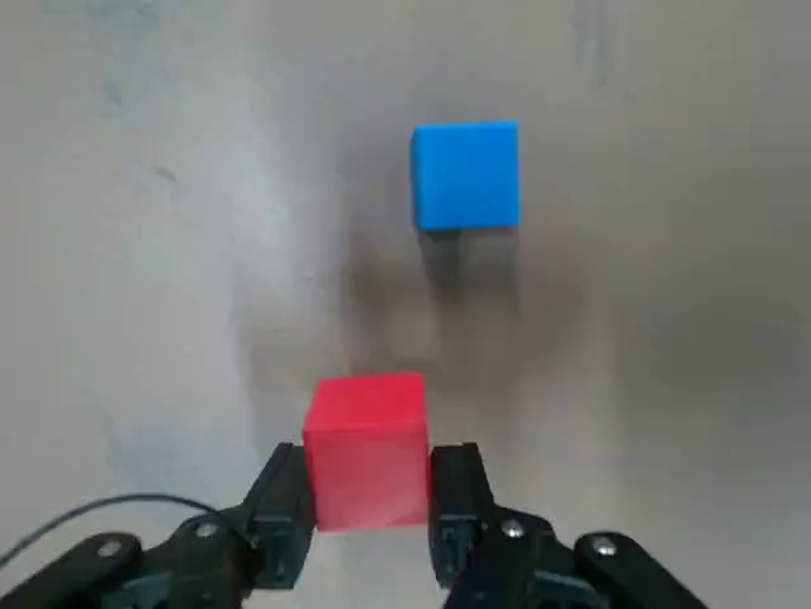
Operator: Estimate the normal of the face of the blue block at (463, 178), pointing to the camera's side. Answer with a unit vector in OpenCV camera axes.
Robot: (0.04, 0.15, -0.99)
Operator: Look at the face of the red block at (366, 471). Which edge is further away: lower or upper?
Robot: Lower.
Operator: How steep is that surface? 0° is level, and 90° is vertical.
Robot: 2°.
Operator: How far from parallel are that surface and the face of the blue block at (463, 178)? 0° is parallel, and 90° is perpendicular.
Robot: 1°.
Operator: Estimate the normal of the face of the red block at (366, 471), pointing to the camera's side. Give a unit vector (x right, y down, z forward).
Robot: (0.03, 0.14, -0.99)
